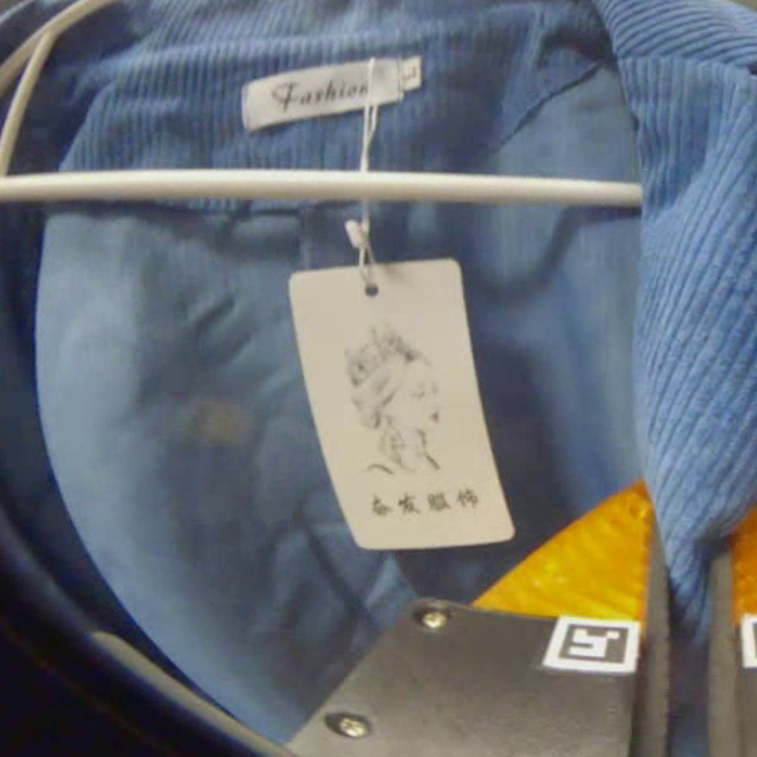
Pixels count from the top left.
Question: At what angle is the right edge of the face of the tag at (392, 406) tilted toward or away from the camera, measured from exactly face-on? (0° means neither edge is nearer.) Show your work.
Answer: Normal (right, down, forward): [-0.15, 0.13, -0.98]
Result: 7 degrees toward.

